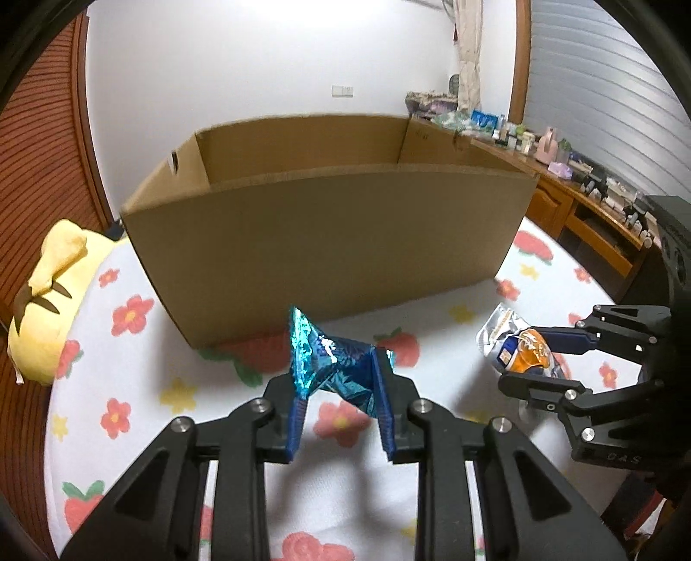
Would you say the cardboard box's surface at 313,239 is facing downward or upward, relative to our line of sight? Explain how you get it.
Normal (right, down, forward): (0.32, 0.69, -0.65)
Result: Downward
